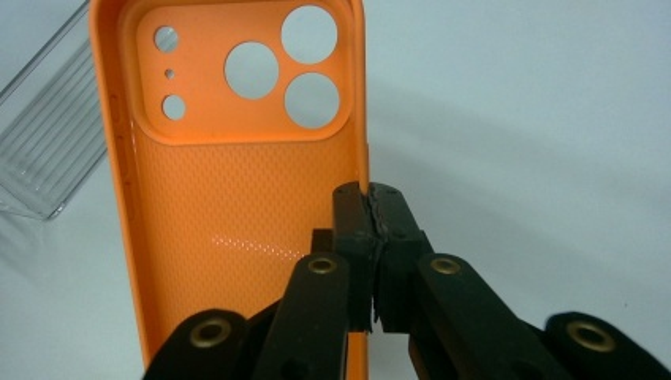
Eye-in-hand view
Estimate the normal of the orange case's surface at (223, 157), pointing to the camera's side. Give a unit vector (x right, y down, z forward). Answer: (-0.02, 0.18, -0.98)
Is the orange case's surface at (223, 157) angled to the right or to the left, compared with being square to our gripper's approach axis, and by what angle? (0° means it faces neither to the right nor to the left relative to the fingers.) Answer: 1 deg to the left
